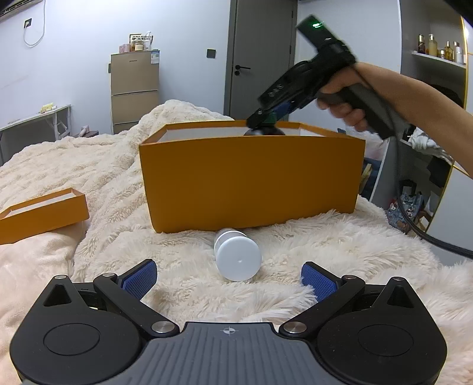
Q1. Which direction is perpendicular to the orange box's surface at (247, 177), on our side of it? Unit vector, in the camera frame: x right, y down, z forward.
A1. x=0.15, y=0.33, z=-0.93

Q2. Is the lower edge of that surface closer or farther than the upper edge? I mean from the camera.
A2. Farther.

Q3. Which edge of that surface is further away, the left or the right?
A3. Right.

